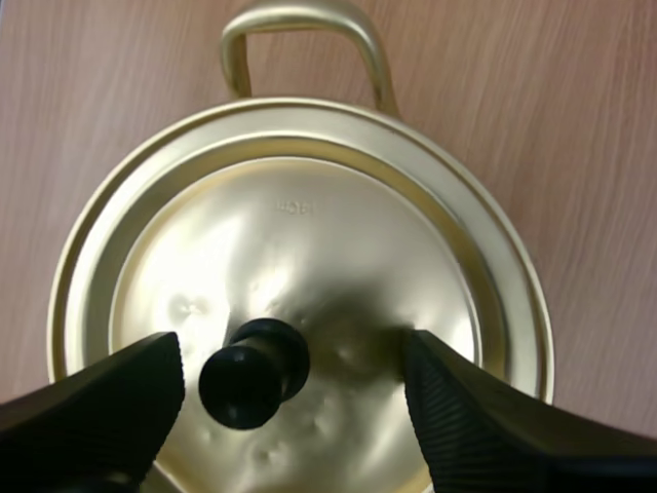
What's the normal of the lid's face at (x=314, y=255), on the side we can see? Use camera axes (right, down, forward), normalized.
x=-0.19, y=0.00, z=-0.98

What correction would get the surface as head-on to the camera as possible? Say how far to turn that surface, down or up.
turn it 1° up

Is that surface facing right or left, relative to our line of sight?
left

